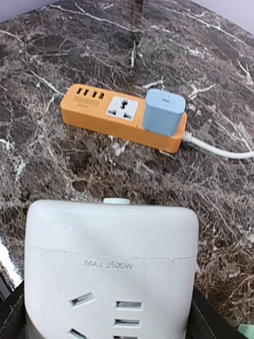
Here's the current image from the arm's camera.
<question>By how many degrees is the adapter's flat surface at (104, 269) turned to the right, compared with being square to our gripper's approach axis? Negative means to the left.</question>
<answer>-4</answer>
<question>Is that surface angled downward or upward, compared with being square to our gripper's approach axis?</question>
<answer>Up.</answer>
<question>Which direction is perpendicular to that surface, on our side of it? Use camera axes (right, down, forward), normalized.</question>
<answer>x=0.01, y=-0.13, z=-0.99</answer>
